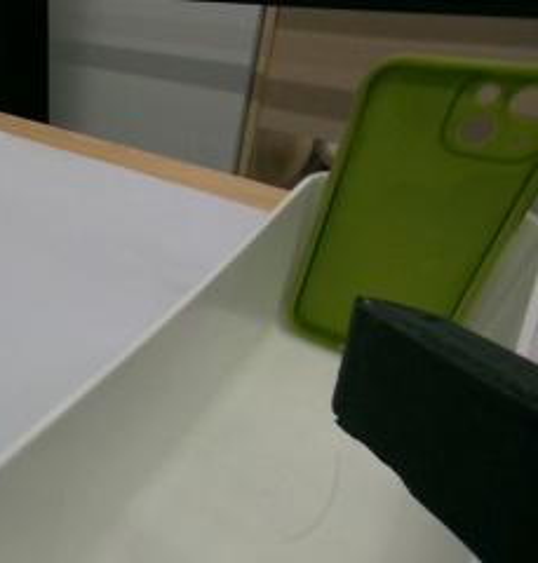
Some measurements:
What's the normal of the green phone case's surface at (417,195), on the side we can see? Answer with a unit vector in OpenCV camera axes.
[-0.29, 0.39, -0.87]
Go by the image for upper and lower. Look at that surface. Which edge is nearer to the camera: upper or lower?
upper
